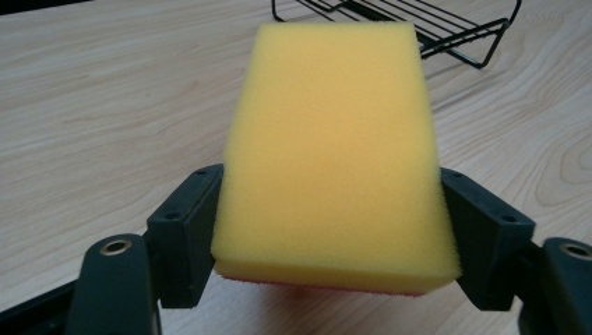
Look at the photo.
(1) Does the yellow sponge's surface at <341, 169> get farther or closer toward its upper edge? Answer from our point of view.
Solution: farther
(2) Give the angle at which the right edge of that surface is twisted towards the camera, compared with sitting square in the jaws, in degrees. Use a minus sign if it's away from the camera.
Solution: 3
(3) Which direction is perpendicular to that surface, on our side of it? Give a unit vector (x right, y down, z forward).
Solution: [-0.05, -0.49, -0.87]
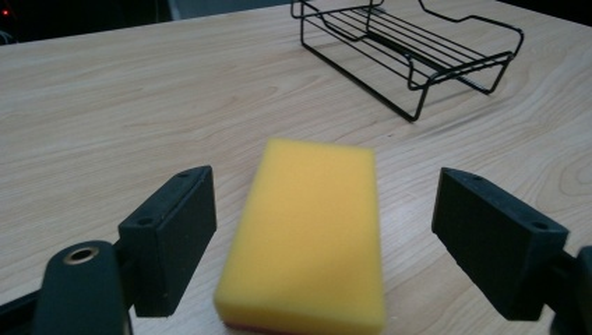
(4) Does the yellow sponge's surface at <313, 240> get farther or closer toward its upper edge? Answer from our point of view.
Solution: farther
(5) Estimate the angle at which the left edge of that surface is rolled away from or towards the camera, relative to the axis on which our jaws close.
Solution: towards the camera by 2°
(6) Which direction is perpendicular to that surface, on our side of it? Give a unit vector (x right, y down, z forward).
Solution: [0.03, -0.73, -0.69]
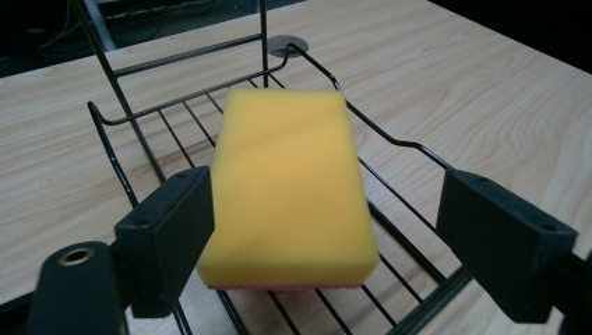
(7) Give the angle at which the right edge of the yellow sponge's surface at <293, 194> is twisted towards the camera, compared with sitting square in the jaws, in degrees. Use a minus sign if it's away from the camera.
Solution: -2
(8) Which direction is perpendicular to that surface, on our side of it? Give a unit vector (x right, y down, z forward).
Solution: [0.03, -0.64, -0.77]
